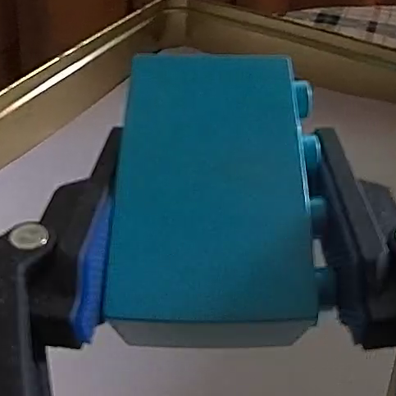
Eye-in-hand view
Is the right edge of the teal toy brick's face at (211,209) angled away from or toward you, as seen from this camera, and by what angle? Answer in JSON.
{"direction": "toward", "degrees": 1}

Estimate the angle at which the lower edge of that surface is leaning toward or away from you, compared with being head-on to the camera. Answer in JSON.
{"direction": "toward", "degrees": 26}

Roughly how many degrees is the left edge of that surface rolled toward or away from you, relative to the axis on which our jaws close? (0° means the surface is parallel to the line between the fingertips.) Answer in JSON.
{"direction": "away", "degrees": 1}

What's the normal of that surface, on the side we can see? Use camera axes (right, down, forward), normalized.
[-0.03, -0.45, -0.89]

